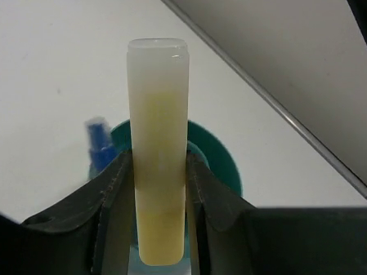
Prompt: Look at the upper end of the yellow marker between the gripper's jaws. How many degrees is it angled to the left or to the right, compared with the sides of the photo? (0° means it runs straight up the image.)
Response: 2 degrees left.

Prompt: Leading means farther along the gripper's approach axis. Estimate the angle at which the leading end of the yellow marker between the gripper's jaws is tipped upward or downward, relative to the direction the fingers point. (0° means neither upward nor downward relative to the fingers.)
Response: 62 degrees up.

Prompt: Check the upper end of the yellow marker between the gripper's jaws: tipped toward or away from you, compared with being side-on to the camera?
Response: Toward.

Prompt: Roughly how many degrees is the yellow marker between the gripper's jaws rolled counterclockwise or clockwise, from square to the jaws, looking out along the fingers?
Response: 0 degrees.

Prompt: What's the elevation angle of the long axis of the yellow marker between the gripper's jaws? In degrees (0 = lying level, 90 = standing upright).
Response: 54 degrees.

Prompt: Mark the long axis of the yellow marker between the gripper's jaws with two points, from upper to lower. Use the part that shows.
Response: 154,38 and 162,265

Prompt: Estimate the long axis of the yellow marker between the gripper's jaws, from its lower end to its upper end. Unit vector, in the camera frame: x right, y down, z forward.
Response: [0.00, -0.91, -0.42]

